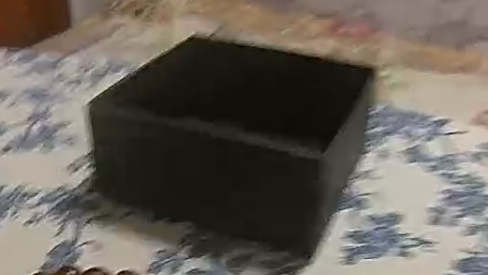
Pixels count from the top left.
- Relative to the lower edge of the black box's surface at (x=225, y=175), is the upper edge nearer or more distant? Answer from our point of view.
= nearer
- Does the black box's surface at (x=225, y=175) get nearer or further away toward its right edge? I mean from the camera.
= nearer
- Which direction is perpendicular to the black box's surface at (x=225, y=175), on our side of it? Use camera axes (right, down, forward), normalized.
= (-0.38, 0.43, -0.82)
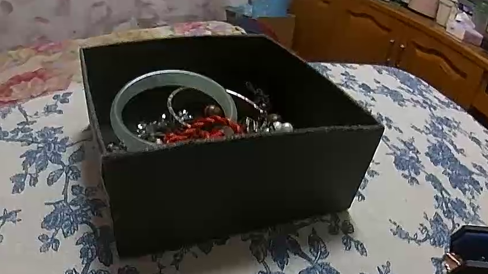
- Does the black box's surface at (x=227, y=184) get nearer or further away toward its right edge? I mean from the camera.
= further away
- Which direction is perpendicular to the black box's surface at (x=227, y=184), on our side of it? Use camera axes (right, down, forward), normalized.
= (0.40, 0.55, -0.73)
